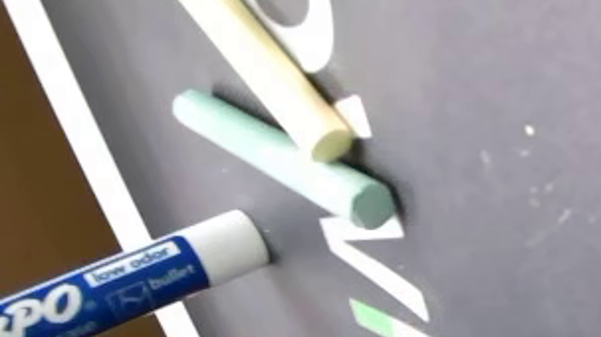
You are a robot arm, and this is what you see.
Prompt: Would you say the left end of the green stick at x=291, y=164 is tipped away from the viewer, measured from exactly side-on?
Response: Yep

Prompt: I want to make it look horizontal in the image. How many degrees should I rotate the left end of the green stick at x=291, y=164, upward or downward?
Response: Turn it 30 deg down

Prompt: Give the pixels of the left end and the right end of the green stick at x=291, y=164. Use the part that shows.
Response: x=175, y=97 and x=393, y=223

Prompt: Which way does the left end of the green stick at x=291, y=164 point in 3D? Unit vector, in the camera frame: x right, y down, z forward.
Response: (-0.43, -0.27, 0.86)

